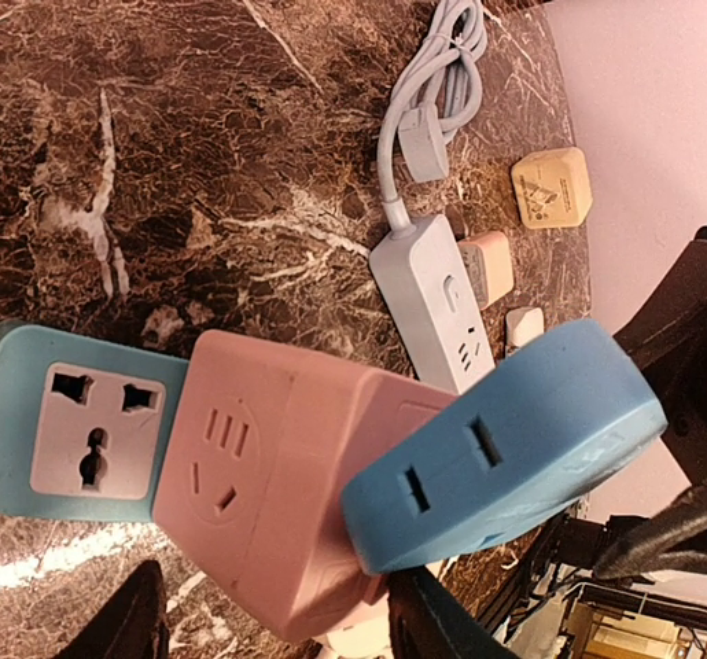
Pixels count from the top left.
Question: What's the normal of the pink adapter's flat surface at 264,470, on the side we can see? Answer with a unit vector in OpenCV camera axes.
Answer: [-0.62, -0.24, -0.75]

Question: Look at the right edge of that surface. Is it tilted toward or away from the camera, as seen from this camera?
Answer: Toward

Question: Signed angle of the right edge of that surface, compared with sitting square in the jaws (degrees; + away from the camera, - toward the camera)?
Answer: -47

